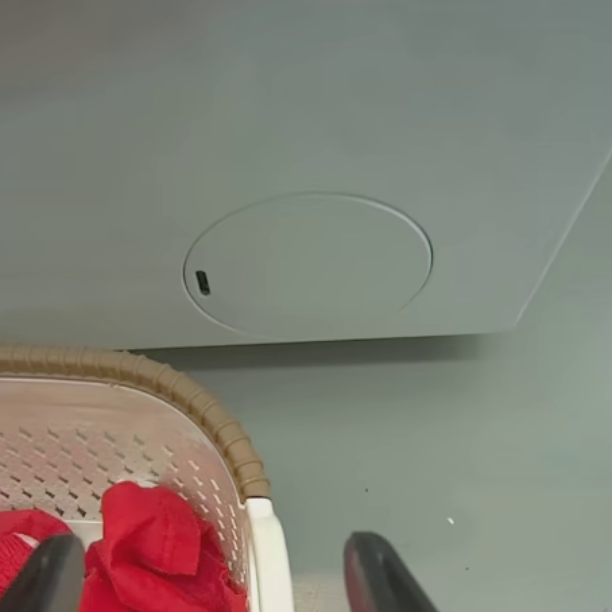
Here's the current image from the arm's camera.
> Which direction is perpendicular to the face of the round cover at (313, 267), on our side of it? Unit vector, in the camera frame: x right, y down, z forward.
[0.03, 0.77, -0.64]
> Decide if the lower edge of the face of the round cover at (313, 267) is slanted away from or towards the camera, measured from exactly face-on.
away from the camera
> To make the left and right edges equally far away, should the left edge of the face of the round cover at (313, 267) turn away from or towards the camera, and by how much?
turn it 3° away from the camera
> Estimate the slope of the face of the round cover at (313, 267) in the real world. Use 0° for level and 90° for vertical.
89°
